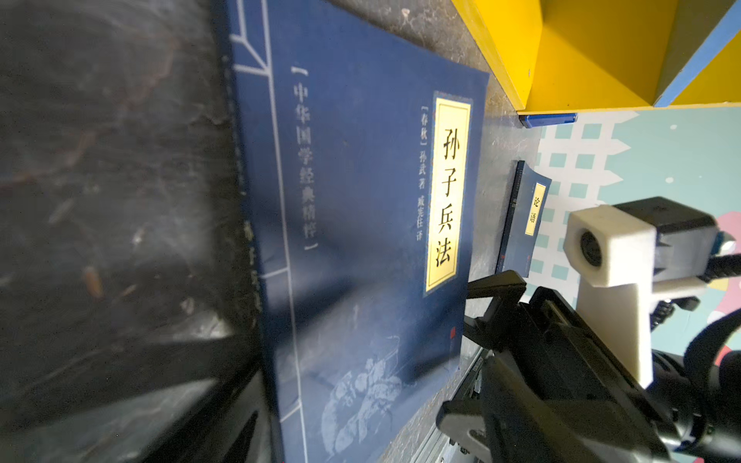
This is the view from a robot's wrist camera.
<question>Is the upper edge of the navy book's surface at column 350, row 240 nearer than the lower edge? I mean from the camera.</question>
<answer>yes</answer>
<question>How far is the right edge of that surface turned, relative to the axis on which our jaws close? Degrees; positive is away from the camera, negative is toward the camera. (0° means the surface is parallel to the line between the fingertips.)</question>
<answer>44</answer>
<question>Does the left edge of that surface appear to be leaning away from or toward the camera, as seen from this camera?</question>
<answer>toward the camera</answer>
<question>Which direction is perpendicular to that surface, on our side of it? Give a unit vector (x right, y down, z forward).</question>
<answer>(0.69, 0.20, -0.70)</answer>
